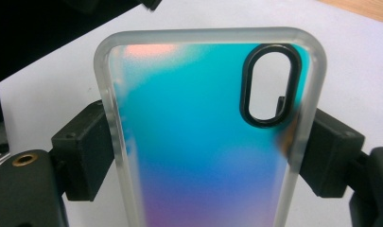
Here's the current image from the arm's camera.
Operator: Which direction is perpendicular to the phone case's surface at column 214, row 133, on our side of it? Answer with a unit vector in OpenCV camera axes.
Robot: (-0.04, 0.36, -0.93)
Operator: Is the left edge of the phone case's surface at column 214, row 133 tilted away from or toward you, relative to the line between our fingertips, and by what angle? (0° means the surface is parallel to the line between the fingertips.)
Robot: away by 5 degrees
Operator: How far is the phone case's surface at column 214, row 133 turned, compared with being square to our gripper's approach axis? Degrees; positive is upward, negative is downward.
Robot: -3
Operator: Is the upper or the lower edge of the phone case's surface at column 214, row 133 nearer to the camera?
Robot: upper
